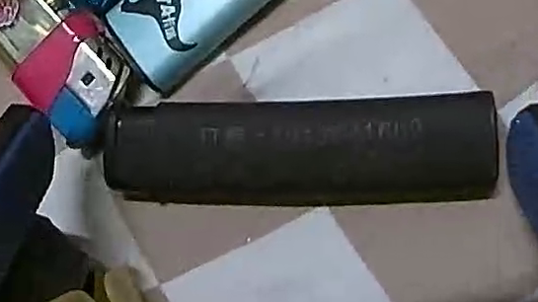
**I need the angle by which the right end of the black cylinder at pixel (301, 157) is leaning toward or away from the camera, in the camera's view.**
10° toward the camera.

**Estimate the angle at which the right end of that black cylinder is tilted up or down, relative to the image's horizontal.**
1° up.

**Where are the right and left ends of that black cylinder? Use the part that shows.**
(498, 145) and (103, 153)

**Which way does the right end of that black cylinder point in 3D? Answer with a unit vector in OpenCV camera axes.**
[0.98, -0.01, -0.21]

